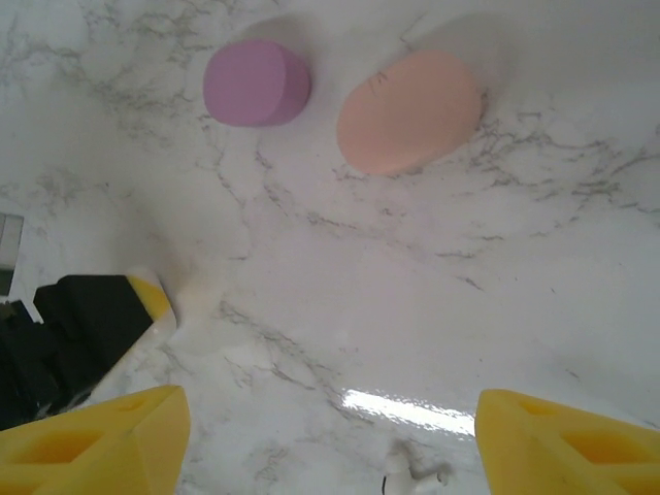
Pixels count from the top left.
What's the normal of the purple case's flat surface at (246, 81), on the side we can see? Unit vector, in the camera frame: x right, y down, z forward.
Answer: x=-0.54, y=0.12, z=-0.83
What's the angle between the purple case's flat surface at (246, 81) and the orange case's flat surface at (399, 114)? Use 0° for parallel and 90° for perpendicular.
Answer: 2 degrees
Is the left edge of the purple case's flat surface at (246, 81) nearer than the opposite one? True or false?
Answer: False
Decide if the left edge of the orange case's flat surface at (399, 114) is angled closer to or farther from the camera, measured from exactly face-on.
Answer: Farther
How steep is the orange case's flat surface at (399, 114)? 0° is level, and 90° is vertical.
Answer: 2 degrees
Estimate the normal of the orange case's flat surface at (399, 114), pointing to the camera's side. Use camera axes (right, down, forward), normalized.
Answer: x=-0.56, y=0.15, z=-0.81
